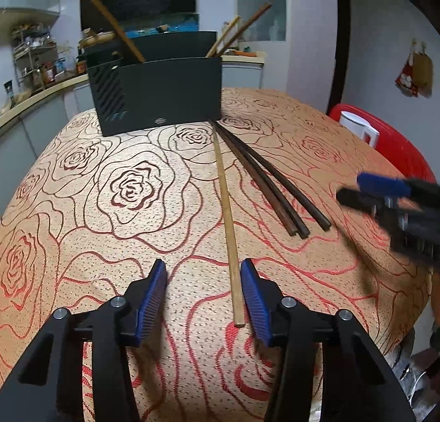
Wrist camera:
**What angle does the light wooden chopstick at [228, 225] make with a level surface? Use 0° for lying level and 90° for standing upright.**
0°

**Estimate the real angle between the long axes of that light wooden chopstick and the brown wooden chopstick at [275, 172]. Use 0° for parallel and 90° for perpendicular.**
21°

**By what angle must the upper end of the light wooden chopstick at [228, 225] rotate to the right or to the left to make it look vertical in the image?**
Turn it 8° right

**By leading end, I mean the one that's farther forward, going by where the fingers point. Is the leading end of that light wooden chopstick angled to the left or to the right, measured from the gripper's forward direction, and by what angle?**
0°

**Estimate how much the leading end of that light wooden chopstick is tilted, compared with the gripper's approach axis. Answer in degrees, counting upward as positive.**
31

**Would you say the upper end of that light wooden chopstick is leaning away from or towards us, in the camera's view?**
Away

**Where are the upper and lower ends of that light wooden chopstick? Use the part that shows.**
[213, 125] and [239, 326]

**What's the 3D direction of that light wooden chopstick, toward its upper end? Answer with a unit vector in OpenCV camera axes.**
x=-0.08, y=-0.71, z=0.70

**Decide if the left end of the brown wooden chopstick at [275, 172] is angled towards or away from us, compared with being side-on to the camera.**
Away

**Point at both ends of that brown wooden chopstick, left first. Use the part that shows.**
[215, 122] and [329, 228]

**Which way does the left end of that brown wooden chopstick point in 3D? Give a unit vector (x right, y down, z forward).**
x=-0.42, y=-0.66, z=0.62

